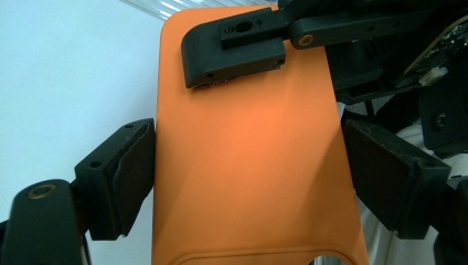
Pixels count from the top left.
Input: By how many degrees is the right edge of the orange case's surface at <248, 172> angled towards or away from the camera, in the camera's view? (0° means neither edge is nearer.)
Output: away by 4°
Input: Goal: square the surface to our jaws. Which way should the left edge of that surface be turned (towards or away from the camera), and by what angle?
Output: turn it away from the camera by 1°
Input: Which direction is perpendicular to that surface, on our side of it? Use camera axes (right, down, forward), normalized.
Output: (0.01, -0.23, -0.97)
